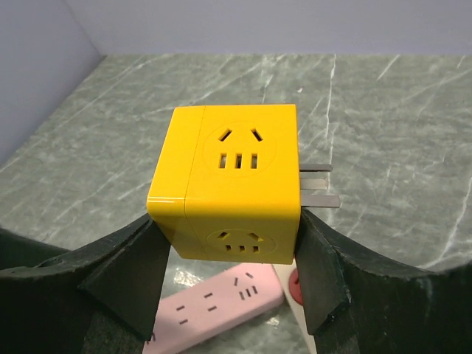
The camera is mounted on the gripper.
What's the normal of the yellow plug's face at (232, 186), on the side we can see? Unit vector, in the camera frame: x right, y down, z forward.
(-0.08, -0.55, -0.83)

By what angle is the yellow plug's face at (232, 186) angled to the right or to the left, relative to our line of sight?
6° to the left.

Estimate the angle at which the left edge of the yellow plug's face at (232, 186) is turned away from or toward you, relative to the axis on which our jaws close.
3° away from me.

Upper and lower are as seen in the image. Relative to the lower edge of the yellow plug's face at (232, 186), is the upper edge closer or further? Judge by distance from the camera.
Further.

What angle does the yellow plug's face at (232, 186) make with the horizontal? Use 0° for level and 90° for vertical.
12°.

